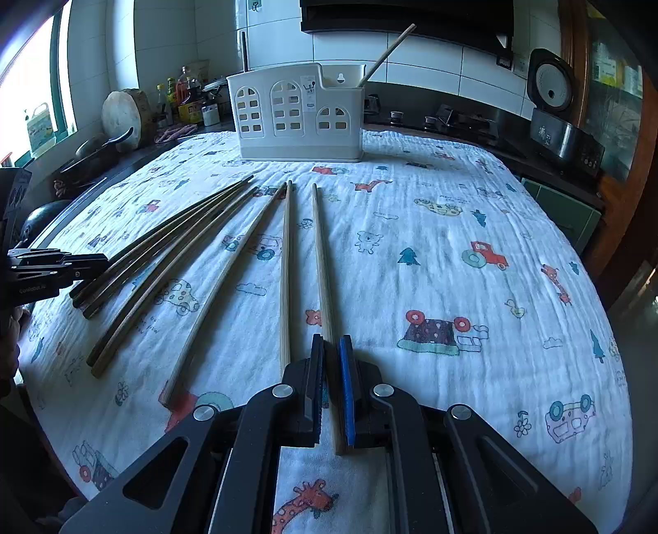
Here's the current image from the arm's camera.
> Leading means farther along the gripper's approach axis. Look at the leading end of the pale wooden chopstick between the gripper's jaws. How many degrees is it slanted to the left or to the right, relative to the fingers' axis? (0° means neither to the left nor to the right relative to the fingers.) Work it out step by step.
Ends: upper 314,183; lower 341,454
Axis, lower to upper (right, down, forward): (-0.08, -0.68, 0.73)
Fingers: (-0.01, -0.21, 0.98)
Result: 5° left
